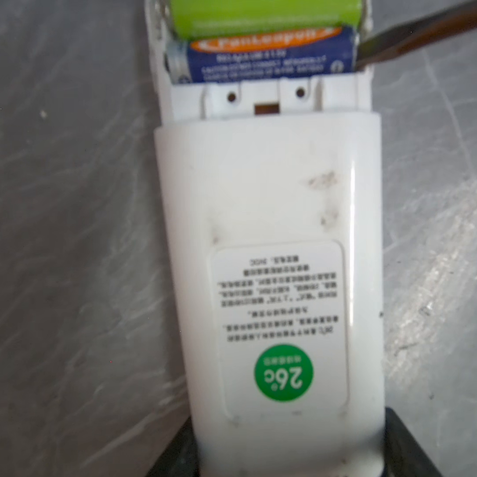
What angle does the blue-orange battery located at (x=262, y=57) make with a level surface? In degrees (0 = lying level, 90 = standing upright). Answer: 0°
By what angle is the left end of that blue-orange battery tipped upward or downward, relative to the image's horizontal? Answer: Down by 6°
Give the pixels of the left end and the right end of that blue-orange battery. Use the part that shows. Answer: (x=167, y=67) and (x=356, y=47)
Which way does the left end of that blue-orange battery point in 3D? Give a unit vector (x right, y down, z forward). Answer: x=-0.98, y=0.10, z=0.18
